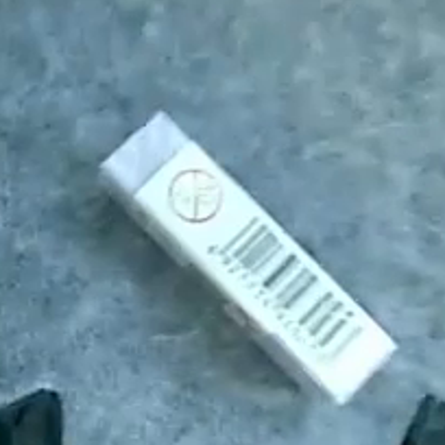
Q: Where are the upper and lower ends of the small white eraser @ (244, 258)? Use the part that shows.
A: (126, 139) and (366, 382)
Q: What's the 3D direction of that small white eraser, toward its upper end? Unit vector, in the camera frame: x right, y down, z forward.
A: [-0.70, -0.71, 0.07]
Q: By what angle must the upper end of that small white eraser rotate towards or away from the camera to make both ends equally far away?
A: Turn it 1° towards the camera.
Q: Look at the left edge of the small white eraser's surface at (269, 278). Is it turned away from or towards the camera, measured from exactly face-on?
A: Towards.
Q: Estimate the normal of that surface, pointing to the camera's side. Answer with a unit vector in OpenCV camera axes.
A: [0.13, -0.21, -0.97]
